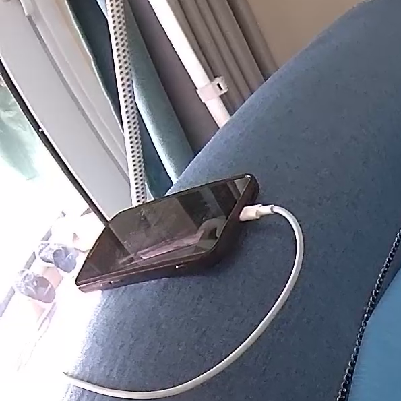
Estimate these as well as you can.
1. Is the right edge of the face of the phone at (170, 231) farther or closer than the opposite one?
Closer.
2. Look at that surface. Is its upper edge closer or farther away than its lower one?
Farther away.
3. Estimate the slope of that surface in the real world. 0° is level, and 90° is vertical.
1°.
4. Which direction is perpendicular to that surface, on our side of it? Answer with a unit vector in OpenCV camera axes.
(-0.52, -0.73, -0.45)
